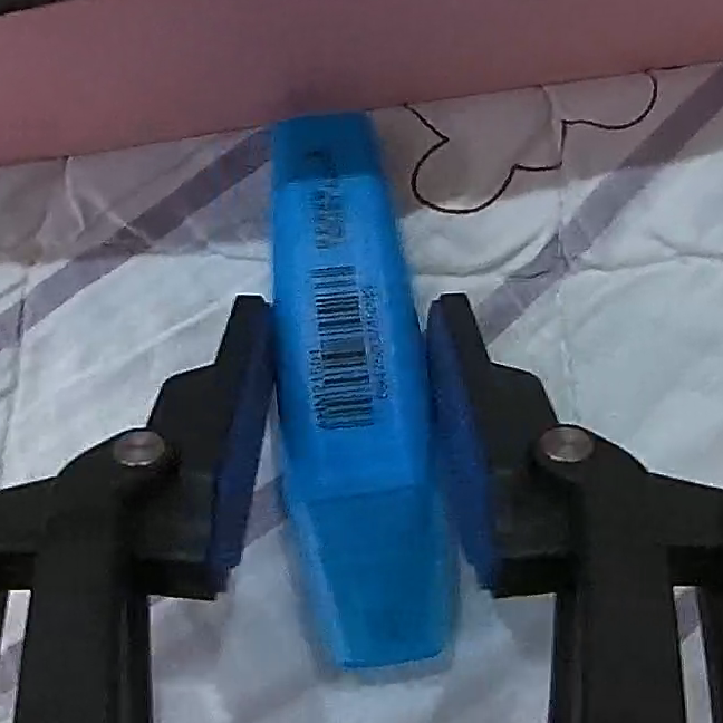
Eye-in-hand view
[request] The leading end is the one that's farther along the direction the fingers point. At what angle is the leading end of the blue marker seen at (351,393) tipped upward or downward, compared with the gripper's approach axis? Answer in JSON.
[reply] {"direction": "up", "degrees": 41}
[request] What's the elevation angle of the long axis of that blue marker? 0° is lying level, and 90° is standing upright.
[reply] 2°.
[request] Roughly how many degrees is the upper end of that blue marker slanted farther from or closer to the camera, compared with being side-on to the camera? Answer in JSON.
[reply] {"direction": "farther", "degrees": 14}
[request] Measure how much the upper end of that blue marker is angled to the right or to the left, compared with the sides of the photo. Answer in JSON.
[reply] {"direction": "left", "degrees": 7}
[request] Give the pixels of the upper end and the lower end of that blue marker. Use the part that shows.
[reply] (317,116) and (388,665)
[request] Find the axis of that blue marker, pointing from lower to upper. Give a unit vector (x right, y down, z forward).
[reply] x=-0.13, y=-0.96, z=0.25
